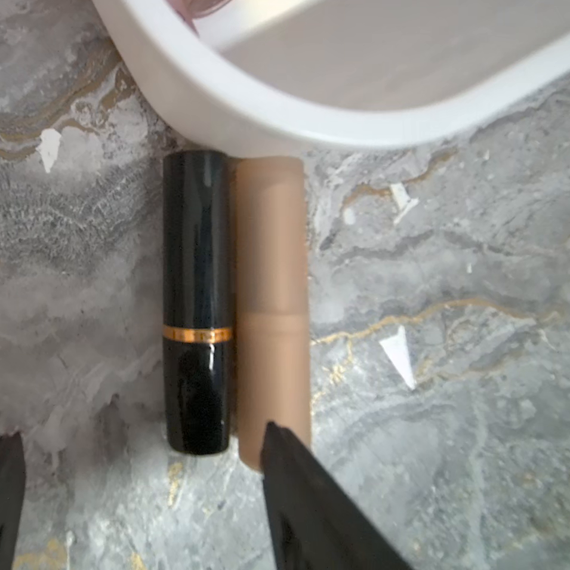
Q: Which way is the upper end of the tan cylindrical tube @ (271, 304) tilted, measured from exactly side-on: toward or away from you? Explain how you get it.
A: Ends: upper (267, 157); lower (275, 473)
Axis, lower to upper (right, down, forward): [0.00, -1.00, -0.09]
Result: Toward
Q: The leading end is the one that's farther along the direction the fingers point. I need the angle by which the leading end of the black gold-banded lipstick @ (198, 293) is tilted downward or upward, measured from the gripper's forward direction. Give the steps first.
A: Ends: upper (196, 150); lower (200, 455)
Axis, lower to upper (right, down, forward): [0.00, -1.00, -0.08]
Fingers: [-0.29, -0.57, 0.77]
Result: 59° up
